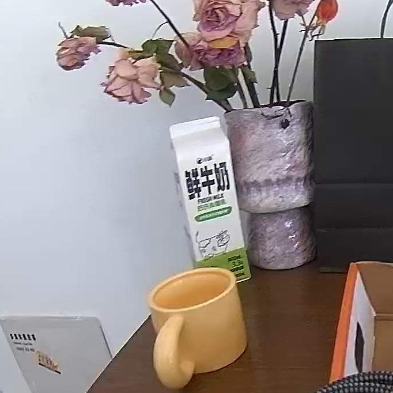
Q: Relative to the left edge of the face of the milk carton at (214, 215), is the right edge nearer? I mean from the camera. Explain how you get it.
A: Normal (right, down, forward): x=0.18, y=0.15, z=-0.97
Result: no
